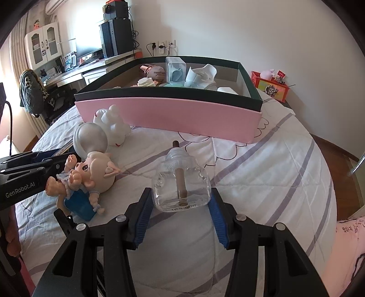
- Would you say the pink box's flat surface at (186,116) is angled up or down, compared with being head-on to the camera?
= Down.
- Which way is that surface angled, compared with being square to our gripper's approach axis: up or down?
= Down.
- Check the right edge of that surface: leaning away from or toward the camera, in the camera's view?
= Toward.
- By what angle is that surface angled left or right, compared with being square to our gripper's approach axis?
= 18° left.
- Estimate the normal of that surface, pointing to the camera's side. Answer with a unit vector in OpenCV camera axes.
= (-0.25, 0.68, -0.69)
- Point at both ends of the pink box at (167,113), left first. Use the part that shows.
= (75,105) and (258,133)
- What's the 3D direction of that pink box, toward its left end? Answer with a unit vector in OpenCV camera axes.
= (-0.97, -0.21, 0.13)
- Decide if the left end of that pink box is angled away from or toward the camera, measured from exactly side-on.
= Away.
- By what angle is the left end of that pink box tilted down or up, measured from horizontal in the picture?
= 9° up.
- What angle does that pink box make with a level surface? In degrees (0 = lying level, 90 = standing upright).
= 5°.
